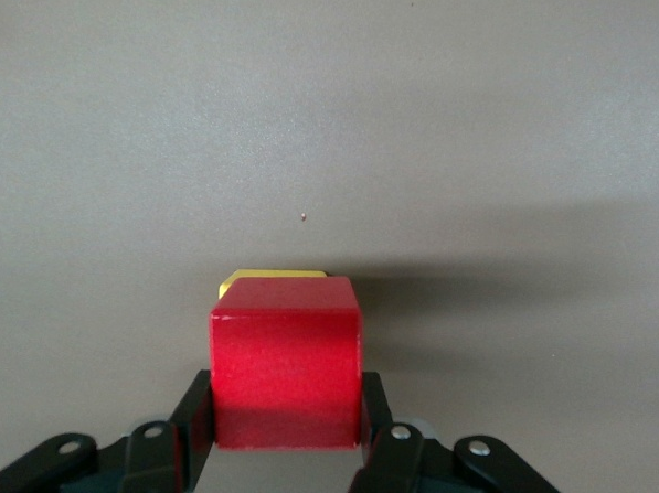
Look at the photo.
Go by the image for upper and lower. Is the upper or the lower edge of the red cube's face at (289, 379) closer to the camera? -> Upper.
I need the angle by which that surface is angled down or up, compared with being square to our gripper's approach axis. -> Down by 2°.
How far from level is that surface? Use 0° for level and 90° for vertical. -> 3°.
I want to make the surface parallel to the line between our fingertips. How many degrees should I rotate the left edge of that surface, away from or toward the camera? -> 0°.
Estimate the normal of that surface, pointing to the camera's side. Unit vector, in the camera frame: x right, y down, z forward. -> x=0.03, y=0.15, z=-0.99
